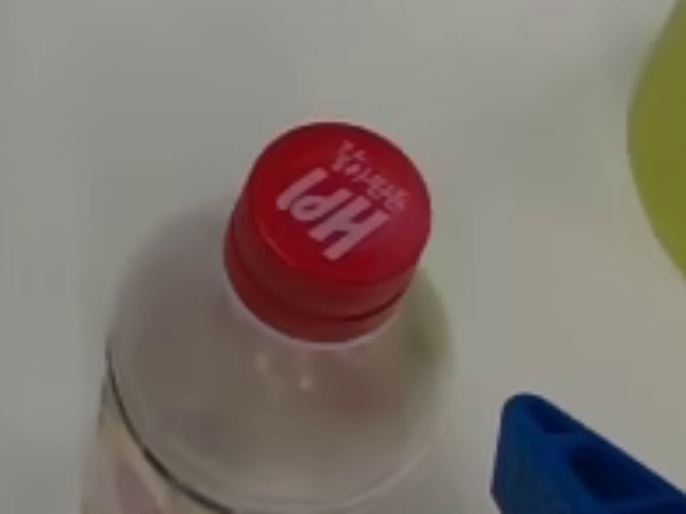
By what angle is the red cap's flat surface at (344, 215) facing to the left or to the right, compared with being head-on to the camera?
To the right by 14 deg.
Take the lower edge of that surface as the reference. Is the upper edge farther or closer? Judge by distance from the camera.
Farther.
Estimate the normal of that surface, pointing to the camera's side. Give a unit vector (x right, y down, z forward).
(0.22, -0.38, -0.90)
